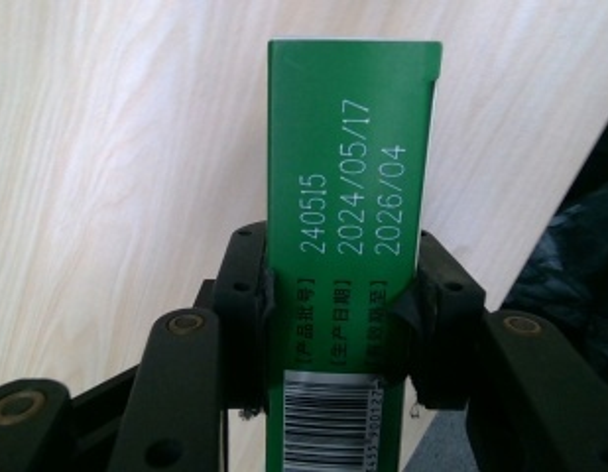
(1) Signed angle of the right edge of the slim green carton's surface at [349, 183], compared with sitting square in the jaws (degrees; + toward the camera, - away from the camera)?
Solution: 3
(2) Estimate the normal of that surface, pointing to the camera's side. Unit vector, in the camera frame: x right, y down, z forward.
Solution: x=-0.02, y=0.25, z=-0.97
